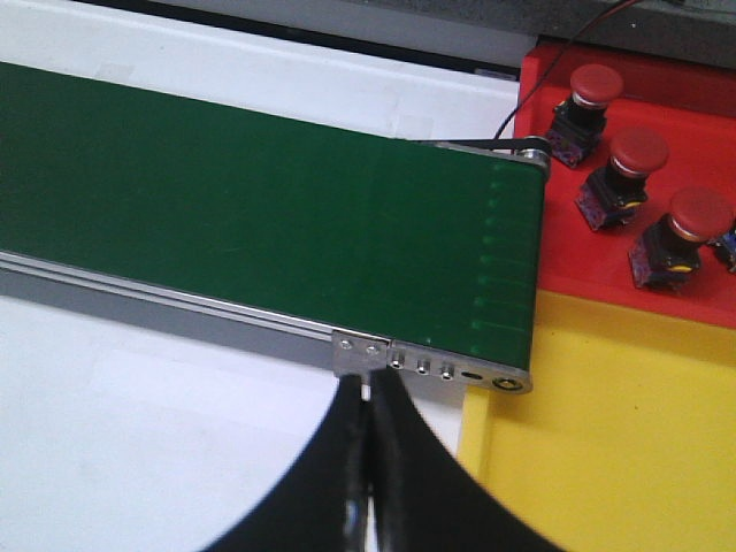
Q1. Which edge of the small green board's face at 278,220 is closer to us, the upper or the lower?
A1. lower

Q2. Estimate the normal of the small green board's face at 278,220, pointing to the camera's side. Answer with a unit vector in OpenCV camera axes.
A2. (0.03, -0.50, -0.87)

